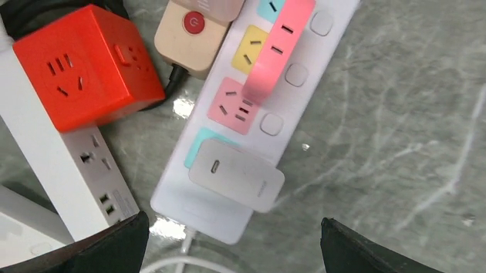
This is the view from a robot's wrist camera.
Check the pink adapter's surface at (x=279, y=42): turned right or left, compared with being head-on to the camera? Right
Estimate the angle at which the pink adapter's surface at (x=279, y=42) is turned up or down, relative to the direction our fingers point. 40 degrees up
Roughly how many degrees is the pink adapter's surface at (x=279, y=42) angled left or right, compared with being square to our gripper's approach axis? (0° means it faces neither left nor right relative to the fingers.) 7 degrees right
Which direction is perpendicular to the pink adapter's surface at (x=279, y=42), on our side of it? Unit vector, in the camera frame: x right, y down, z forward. x=0.07, y=0.03, z=-1.00
